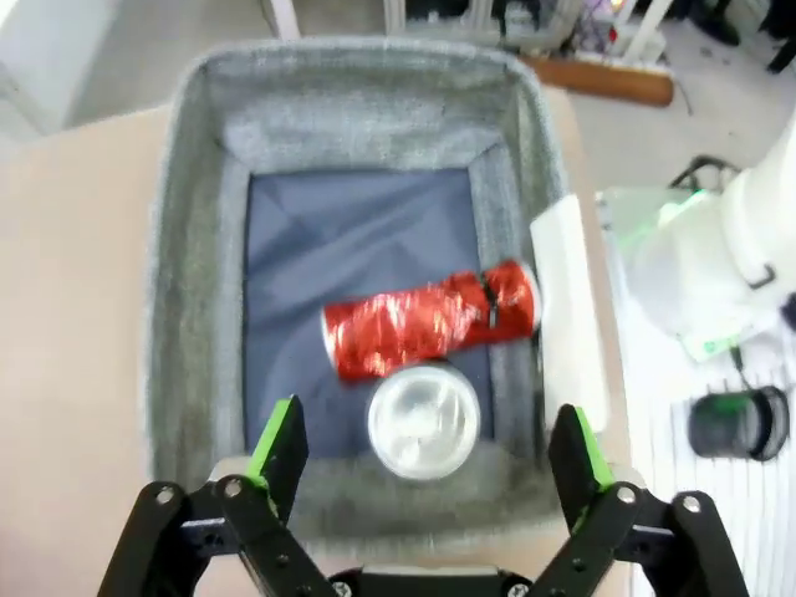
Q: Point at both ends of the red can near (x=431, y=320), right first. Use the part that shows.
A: (x=537, y=294) and (x=324, y=346)
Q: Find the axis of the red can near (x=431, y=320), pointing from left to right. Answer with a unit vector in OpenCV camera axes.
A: [0.97, -0.23, 0.07]
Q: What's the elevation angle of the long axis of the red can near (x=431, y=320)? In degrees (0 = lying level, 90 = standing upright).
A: 1°
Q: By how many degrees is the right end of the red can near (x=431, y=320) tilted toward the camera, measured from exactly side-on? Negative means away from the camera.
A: -8
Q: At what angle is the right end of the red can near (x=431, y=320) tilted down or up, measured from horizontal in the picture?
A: up by 14°
